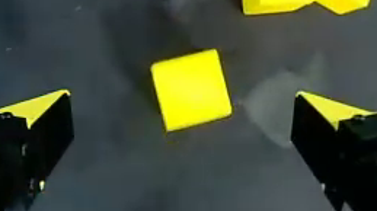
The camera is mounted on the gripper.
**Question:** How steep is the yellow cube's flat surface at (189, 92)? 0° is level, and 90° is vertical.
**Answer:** 2 deg.

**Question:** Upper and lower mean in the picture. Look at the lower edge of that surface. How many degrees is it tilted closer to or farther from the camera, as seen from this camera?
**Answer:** 5 deg farther.

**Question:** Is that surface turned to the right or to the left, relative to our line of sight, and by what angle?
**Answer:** 9 deg right.

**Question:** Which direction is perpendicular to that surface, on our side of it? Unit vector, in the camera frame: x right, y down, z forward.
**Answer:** [0.15, 0.13, -0.98]

